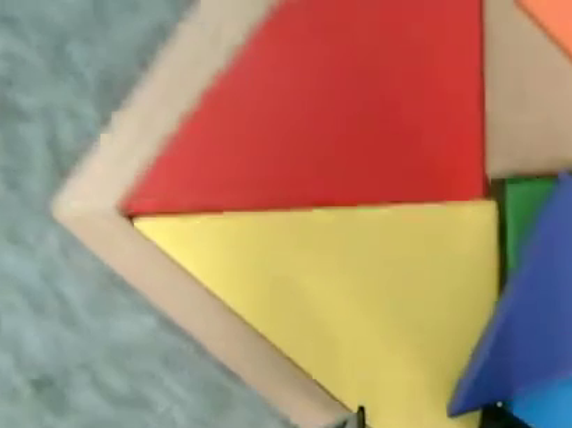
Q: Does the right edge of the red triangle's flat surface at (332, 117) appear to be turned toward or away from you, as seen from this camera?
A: toward me
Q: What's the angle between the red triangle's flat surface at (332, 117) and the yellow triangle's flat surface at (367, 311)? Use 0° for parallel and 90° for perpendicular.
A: 2 degrees
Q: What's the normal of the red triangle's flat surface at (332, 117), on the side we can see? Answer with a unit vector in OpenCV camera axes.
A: [-0.25, 0.13, -0.96]
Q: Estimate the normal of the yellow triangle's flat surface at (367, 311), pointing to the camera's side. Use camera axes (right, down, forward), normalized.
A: [-0.23, 0.17, -0.96]
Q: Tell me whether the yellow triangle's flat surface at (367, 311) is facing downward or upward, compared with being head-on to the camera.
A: downward
